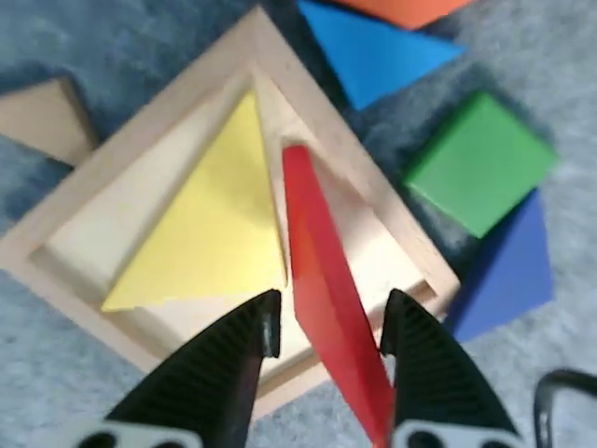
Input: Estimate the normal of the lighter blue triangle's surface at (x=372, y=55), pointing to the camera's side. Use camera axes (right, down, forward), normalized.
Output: x=-0.02, y=0.50, z=-0.87
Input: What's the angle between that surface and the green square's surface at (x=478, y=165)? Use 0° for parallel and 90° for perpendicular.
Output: 3 degrees
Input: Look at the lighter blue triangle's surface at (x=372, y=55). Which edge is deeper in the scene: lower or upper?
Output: lower
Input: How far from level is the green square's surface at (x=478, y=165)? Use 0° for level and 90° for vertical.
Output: 1 degree
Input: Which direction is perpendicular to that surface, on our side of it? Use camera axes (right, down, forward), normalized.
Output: x=-0.03, y=0.45, z=-0.89
